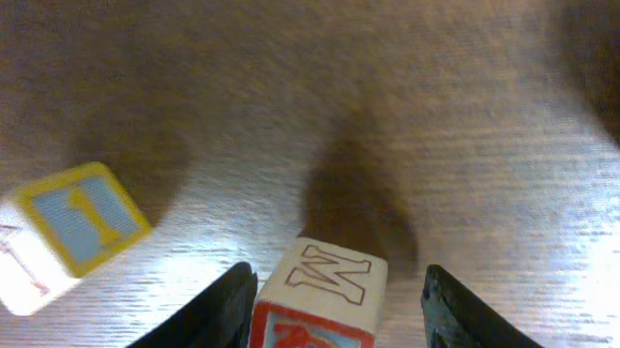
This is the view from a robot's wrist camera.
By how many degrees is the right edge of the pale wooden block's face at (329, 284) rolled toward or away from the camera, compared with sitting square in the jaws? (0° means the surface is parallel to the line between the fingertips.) Away by 11°
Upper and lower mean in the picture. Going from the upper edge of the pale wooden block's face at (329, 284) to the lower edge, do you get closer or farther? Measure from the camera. Closer
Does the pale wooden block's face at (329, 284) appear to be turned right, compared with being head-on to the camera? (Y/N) Y
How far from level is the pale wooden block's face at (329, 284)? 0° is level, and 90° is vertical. 84°
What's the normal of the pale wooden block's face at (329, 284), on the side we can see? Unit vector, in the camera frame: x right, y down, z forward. x=0.16, y=-0.87, z=-0.46
